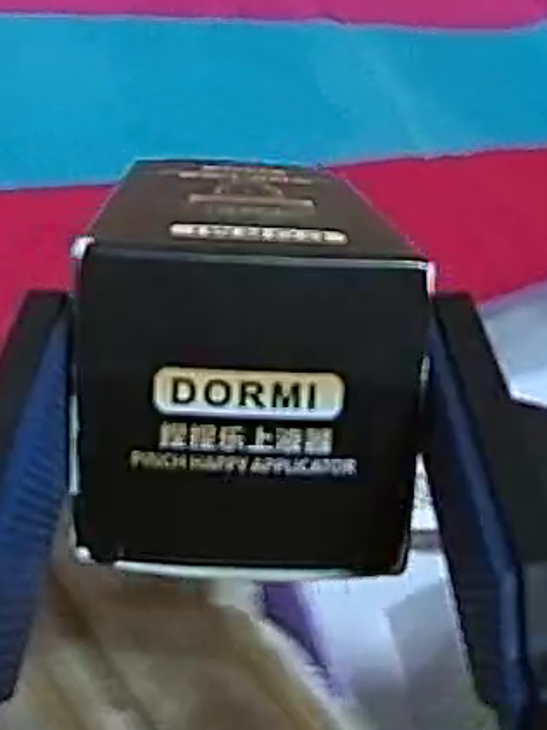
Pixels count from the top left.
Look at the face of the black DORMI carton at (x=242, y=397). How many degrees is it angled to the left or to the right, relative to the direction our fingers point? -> 0 deg.
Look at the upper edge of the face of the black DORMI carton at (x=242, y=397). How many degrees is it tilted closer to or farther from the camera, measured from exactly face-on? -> 19 deg closer.
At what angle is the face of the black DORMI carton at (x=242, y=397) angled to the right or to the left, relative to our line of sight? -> 0 deg.
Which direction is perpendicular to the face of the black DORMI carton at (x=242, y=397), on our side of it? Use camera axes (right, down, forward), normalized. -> (0.03, 0.30, -0.95)
